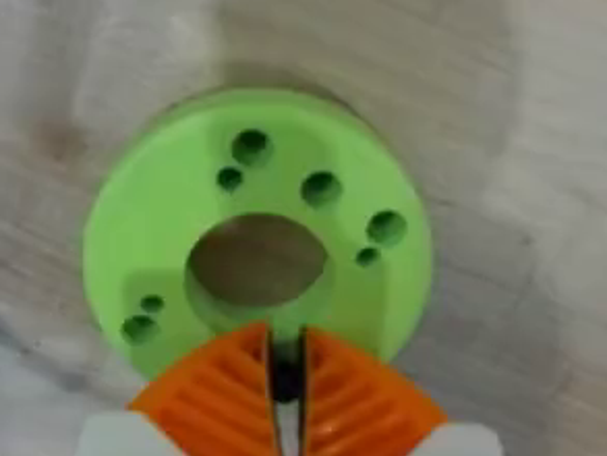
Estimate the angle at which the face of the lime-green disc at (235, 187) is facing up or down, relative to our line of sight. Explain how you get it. Normal (right, down, forward): (0.06, 0.39, -0.92)
Result: 20 deg down.
